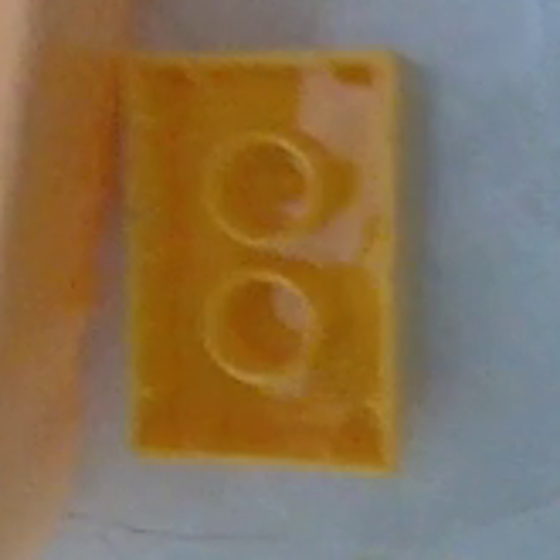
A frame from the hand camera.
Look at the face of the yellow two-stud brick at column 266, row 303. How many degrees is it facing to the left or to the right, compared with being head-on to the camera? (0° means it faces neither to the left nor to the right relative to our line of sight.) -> 12° to the left
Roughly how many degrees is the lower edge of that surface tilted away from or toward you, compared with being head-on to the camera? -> 10° away from me
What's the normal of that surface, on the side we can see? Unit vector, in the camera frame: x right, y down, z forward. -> [-0.19, 0.16, -0.97]
